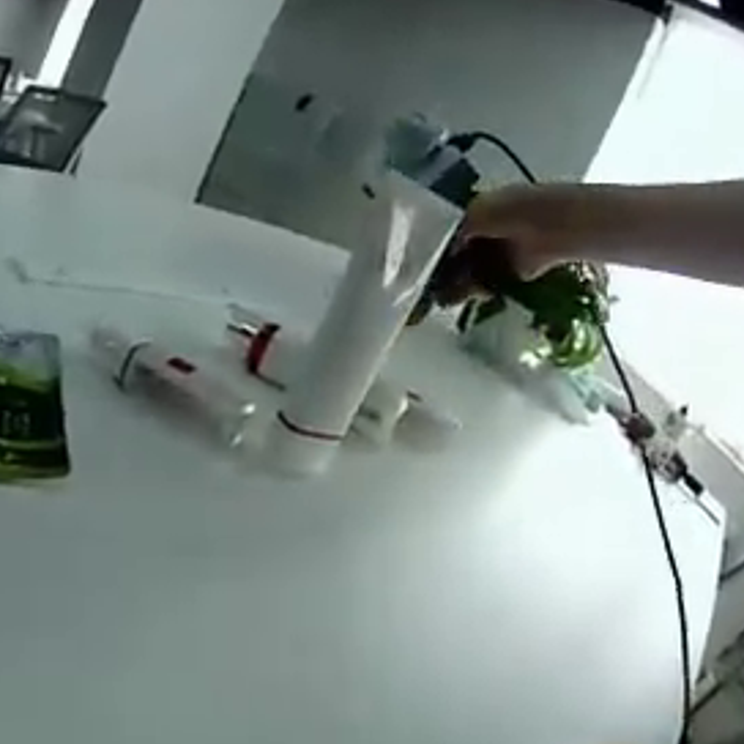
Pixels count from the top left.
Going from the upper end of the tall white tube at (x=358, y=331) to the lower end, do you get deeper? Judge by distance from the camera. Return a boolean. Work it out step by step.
Ends: lower (x=287, y=475); upper (x=424, y=187)
Axis, upper to lower (right, down, forward): (-0.44, 0.86, 0.26)
Result: True
